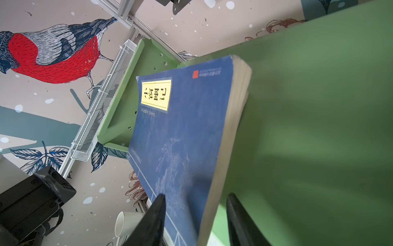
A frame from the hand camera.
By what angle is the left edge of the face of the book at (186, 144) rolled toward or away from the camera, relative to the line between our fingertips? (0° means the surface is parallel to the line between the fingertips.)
53° away from the camera
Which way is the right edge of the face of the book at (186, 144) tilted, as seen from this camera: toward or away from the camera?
toward the camera
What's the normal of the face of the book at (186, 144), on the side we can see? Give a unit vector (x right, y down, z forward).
x=-0.79, y=-0.13, z=-0.60
